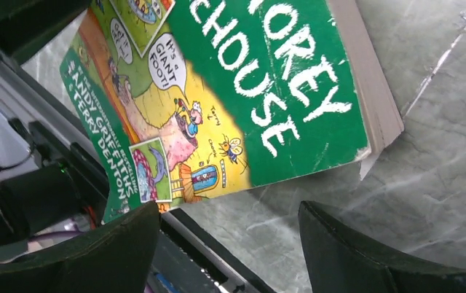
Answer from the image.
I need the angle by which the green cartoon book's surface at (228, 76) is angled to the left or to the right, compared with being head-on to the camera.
41 degrees to the left.
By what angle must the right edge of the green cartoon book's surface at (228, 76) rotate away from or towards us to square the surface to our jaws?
Turn it 38 degrees away from us.
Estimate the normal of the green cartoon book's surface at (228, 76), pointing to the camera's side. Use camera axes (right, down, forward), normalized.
x=-0.64, y=0.22, z=-0.73
